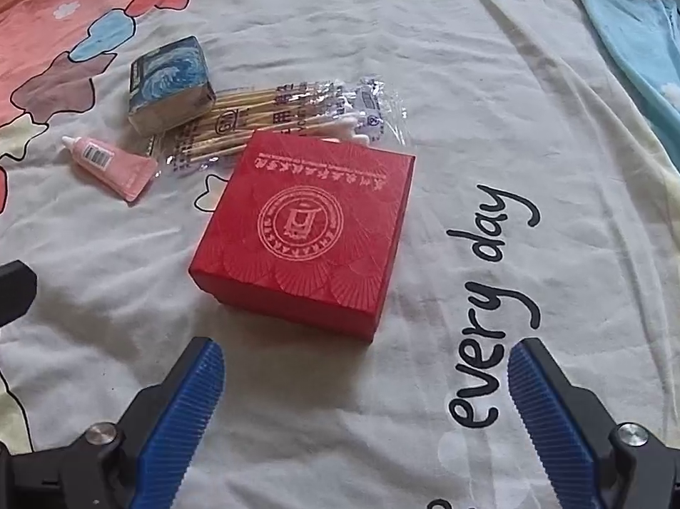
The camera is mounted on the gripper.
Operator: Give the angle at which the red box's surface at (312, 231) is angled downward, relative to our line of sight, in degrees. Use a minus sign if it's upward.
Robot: -29
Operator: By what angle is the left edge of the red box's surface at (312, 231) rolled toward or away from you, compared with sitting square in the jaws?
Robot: away by 1 degree
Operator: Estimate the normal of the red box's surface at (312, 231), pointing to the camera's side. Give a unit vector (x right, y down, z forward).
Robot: (-0.07, -0.43, -0.90)
